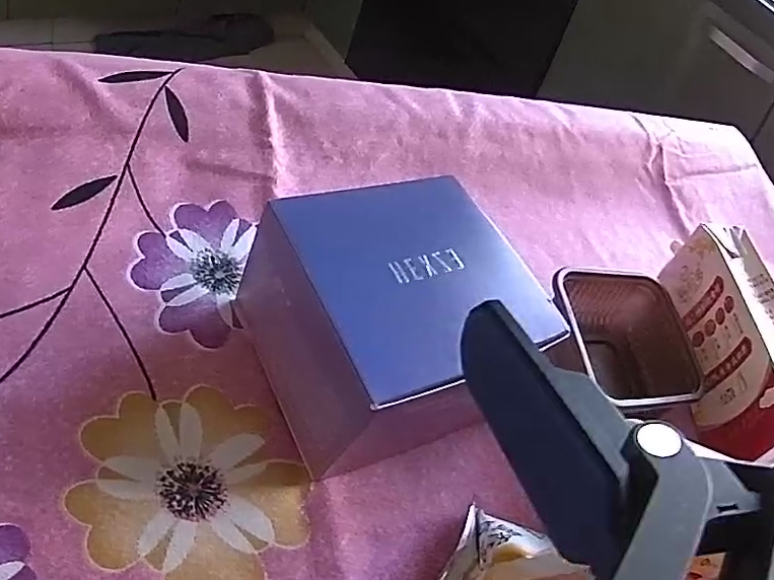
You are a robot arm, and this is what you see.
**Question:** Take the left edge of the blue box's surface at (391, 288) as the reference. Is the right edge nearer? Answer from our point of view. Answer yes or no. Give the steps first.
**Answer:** Normal (right, down, forward): (0.32, -0.61, -0.72)
Result: No

